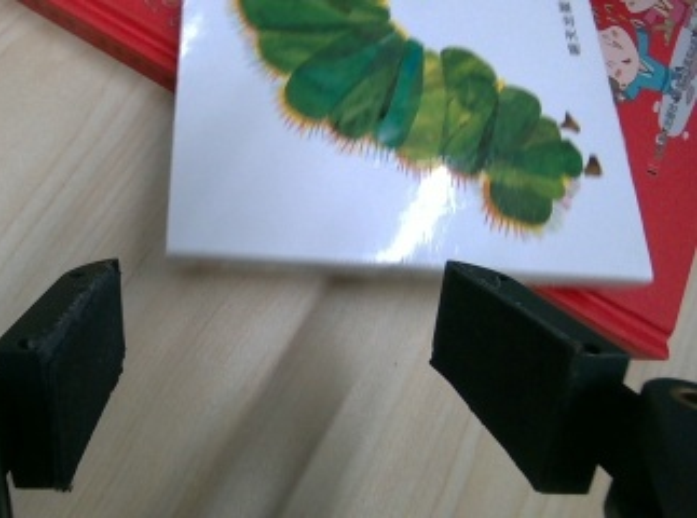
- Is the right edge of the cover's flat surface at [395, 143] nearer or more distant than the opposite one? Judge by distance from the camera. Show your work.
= Normal (right, down, forward): x=0.31, y=-0.25, z=-0.92
Result: more distant
